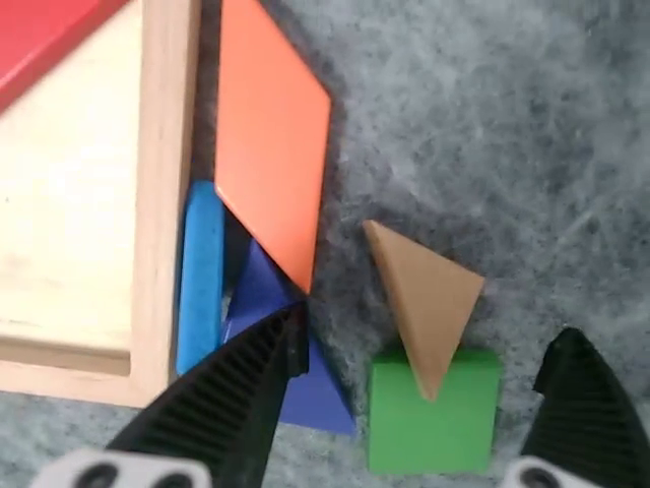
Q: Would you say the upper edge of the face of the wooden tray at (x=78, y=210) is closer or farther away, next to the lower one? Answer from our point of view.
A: Closer.
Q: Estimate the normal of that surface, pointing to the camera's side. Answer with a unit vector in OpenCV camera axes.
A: x=-0.07, y=0.29, z=-0.95
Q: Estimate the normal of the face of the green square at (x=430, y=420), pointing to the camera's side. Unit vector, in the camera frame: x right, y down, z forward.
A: x=-0.03, y=0.25, z=-0.97
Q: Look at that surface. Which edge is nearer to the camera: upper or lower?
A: The upper edge.
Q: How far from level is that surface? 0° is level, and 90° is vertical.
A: 3 deg.
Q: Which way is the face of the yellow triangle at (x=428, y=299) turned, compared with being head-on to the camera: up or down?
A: Down.
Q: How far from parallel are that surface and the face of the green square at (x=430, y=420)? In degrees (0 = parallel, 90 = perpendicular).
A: 5 deg.
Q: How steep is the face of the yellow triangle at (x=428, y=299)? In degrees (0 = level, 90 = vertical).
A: 7 deg.
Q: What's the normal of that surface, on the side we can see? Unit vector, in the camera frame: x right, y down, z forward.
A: x=0.02, y=0.17, z=-0.99
